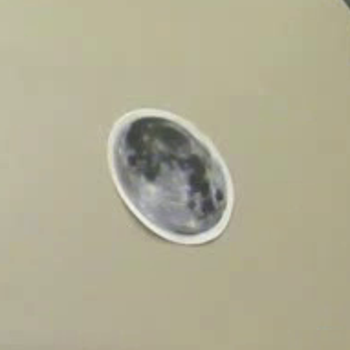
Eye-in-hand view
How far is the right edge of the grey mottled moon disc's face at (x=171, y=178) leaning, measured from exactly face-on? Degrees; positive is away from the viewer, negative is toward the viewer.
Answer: 30
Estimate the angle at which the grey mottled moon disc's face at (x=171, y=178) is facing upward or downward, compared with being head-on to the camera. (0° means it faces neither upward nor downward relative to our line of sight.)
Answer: up by 22 degrees
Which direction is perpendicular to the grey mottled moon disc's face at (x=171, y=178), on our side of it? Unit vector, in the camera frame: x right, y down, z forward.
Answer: x=0.48, y=-0.34, z=-0.81
